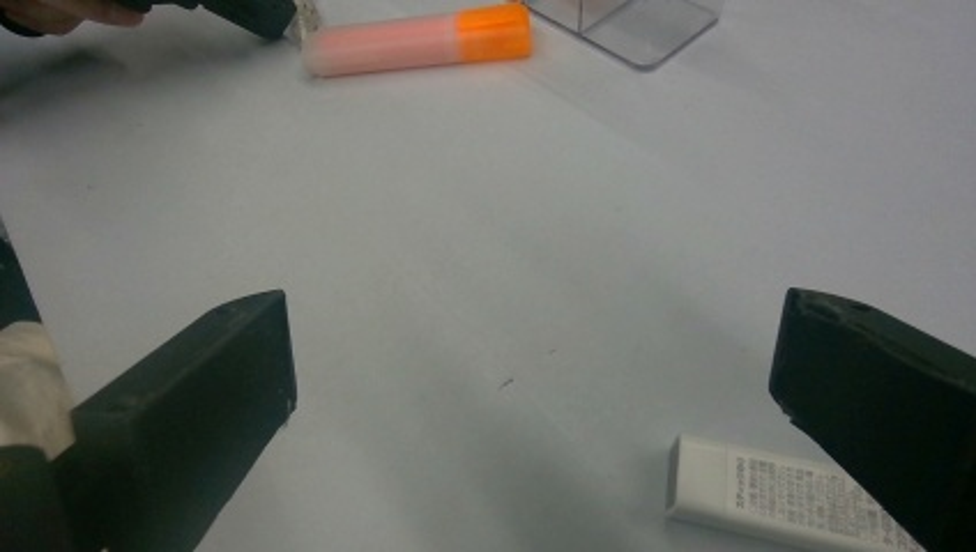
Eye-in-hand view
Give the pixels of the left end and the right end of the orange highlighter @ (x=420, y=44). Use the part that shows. (x=303, y=50) and (x=532, y=40)
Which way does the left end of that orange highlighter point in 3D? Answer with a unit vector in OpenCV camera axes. [-1.00, -0.01, 0.09]
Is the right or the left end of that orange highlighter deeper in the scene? left
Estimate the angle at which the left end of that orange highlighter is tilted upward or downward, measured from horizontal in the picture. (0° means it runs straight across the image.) 2 deg down
